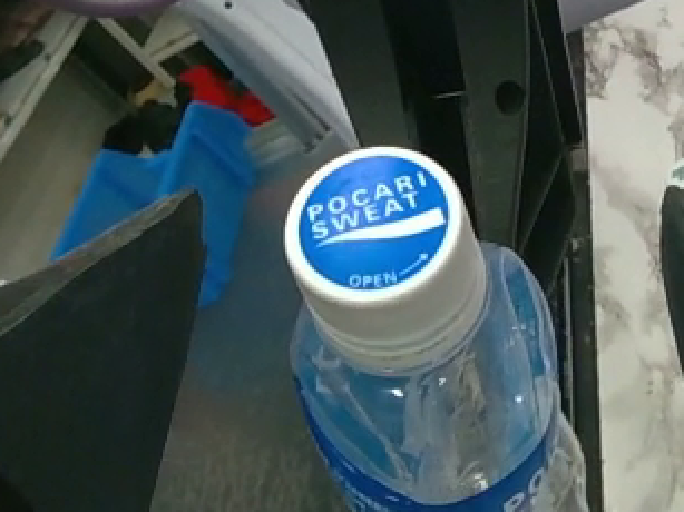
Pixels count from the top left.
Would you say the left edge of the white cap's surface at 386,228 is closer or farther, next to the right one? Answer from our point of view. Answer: Farther
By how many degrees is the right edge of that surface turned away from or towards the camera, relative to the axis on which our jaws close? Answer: Towards by 4 degrees
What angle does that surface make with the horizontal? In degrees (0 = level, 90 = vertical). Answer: 31 degrees
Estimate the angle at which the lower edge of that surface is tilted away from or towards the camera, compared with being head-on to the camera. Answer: Towards by 25 degrees
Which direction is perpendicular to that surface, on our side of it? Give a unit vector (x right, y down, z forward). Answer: (-0.21, -0.39, -0.90)
